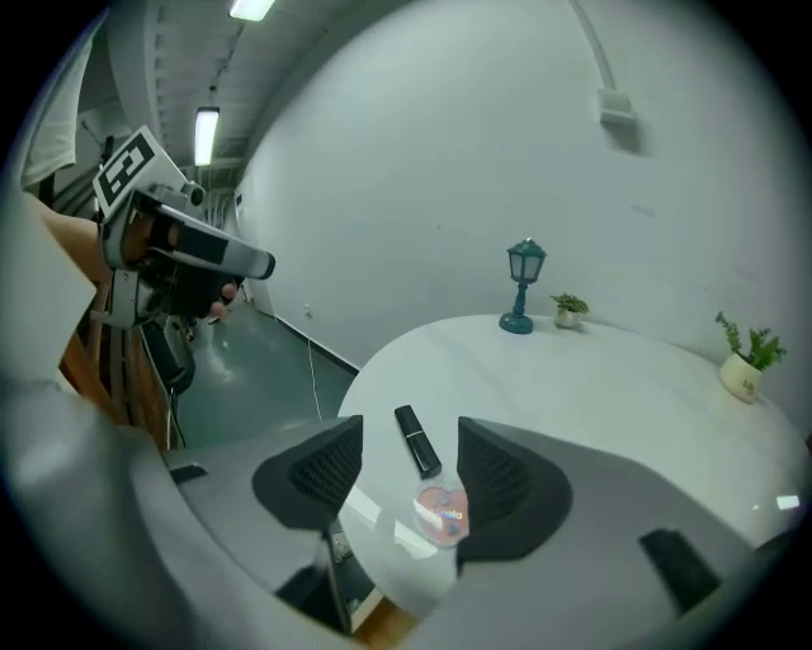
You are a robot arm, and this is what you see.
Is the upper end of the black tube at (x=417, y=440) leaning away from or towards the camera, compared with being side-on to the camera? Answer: Away from the camera
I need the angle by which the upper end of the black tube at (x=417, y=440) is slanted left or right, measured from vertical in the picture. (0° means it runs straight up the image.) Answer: Left by 26°
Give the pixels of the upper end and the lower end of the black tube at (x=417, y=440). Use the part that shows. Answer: (x=400, y=406) and (x=435, y=476)
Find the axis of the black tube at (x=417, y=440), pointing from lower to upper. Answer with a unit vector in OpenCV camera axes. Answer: [-0.35, -0.38, 0.86]
